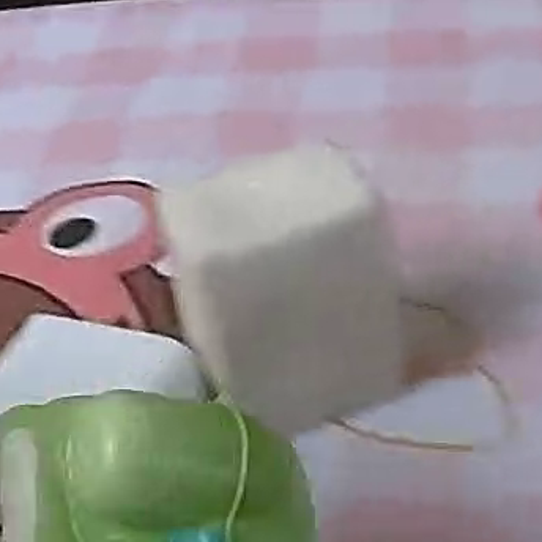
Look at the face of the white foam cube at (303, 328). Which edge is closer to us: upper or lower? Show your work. Normal (right, down, forward): [0.32, 0.49, -0.81]
Result: the upper edge
